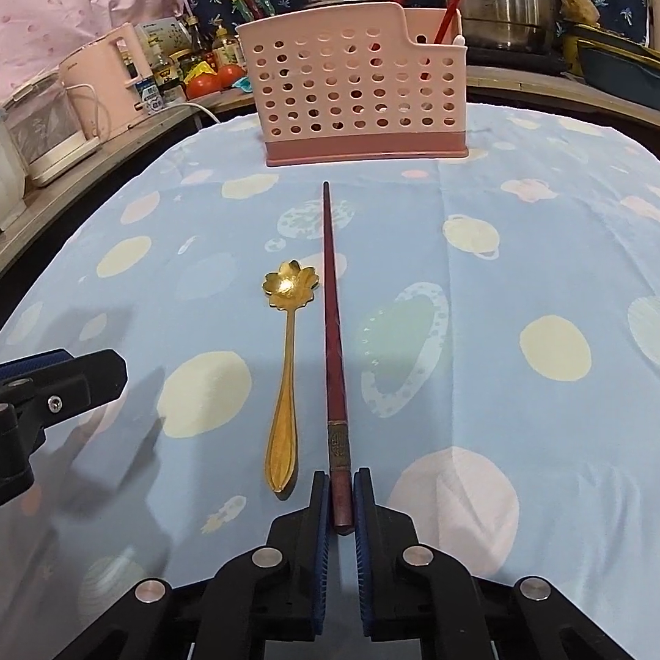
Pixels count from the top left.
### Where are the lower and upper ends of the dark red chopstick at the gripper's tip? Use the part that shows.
(343, 535) and (326, 182)

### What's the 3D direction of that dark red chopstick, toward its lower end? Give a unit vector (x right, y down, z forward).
x=0.03, y=0.72, z=-0.70

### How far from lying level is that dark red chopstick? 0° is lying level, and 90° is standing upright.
1 deg.

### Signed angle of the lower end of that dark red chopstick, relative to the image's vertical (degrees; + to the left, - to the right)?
-3

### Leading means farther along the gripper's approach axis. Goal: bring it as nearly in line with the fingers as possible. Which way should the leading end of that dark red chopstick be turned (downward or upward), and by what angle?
Turn it 40 deg down.

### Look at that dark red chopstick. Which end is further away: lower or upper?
Upper.

